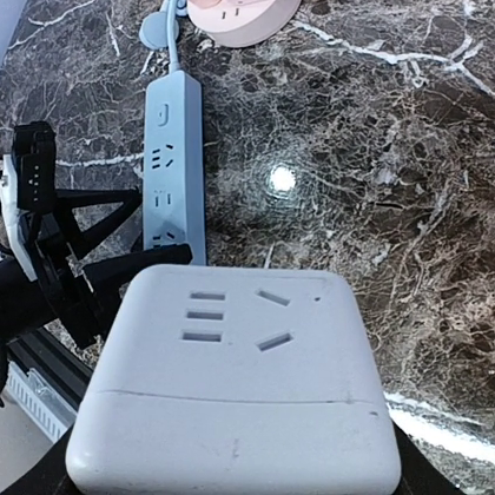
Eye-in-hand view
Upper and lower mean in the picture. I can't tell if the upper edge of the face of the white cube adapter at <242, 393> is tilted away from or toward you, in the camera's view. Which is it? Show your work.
Normal (right, down, forward): [0.02, -0.82, -0.57]
Result: Away from me.
